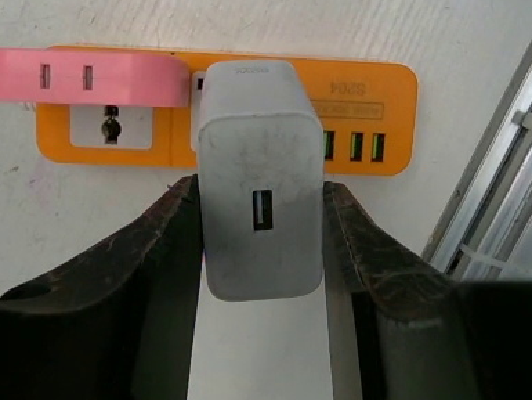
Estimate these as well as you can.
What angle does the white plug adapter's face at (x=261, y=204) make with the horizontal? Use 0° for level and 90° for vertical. 6 deg
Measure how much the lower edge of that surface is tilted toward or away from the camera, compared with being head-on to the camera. away by 24 deg
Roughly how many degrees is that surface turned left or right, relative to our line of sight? right by 3 deg
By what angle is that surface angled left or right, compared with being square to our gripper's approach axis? right by 7 deg
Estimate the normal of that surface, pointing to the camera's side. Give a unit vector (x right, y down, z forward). x=0.06, y=0.41, z=-0.91
